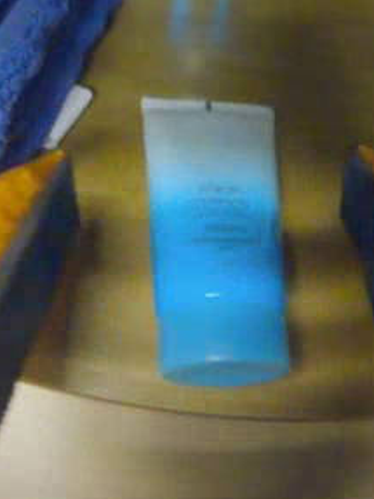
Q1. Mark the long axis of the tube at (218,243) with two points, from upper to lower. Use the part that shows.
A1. (215,95) and (221,386)

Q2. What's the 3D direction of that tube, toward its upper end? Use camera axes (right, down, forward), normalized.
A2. [0.03, -0.86, 0.51]

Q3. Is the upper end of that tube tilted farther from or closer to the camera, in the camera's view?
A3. Farther.

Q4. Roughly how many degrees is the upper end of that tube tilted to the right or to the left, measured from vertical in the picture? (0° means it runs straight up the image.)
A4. Left by 1°.

